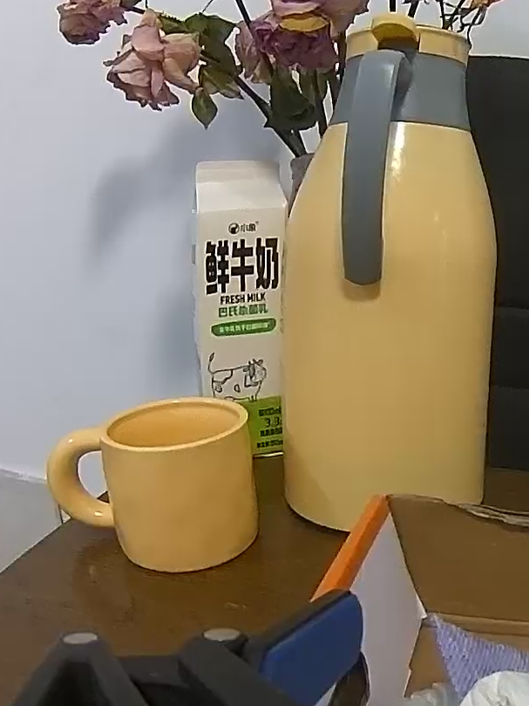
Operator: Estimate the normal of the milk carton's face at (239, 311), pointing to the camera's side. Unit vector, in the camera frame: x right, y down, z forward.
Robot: (0.12, 0.19, -0.97)
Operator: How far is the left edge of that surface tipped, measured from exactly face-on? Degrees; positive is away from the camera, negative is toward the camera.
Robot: -5
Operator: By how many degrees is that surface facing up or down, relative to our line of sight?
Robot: Down by 7°.
